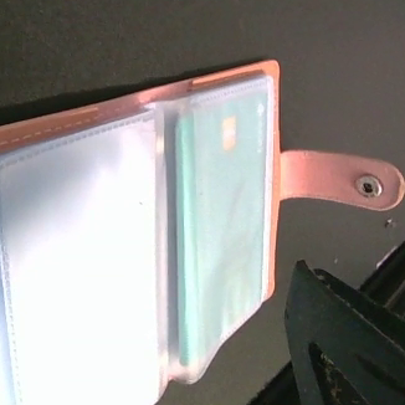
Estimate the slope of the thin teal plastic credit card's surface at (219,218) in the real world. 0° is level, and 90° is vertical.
3 degrees
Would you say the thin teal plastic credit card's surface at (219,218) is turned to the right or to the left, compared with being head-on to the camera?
to the right
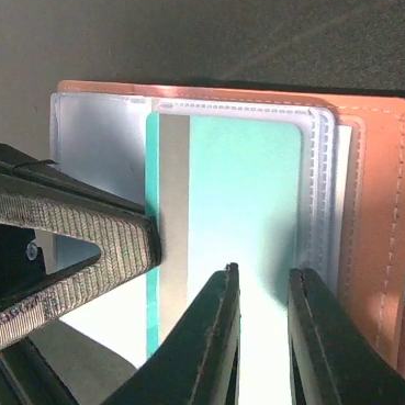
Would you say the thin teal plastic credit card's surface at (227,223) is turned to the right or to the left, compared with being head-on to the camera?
to the left
